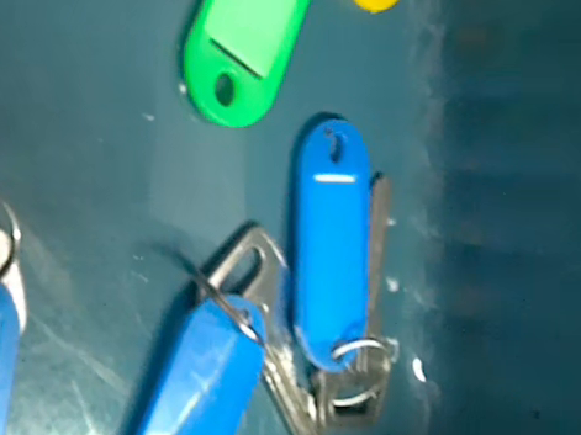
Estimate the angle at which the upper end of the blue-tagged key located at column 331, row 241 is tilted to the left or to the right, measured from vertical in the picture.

right by 2°

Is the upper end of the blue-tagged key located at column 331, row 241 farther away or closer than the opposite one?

closer

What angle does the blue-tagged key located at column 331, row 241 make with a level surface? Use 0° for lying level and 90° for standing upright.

0°

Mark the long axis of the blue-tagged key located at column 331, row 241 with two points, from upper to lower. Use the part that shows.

column 335, row 118 and column 327, row 371

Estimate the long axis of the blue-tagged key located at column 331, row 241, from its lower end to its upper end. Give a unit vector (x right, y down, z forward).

x=0.05, y=-0.98, z=-0.17

